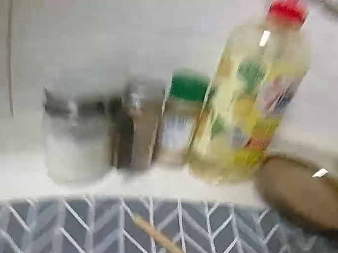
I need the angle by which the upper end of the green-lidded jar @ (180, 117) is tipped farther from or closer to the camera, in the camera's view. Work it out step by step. Ends: upper (193, 71); lower (168, 164)
Axis, lower to upper (right, down, forward): (0.20, -0.91, -0.37)
Result: Closer to the camera by 20°.
